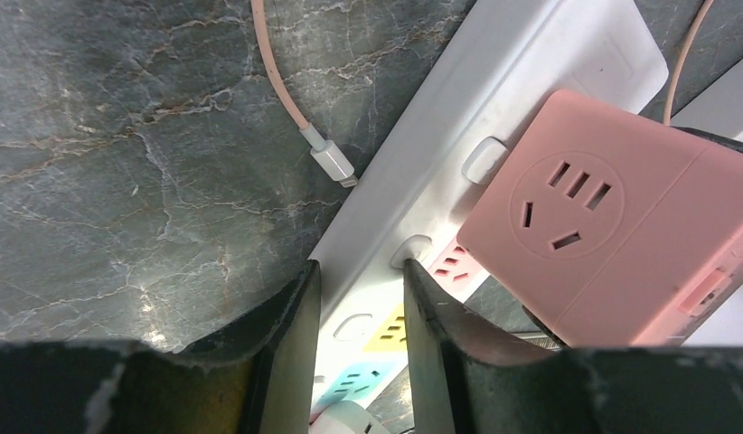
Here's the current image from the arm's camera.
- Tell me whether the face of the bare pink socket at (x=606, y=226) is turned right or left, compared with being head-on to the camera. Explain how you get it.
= Normal (right, down, forward): (-0.74, -0.19, -0.64)
Result: Left.
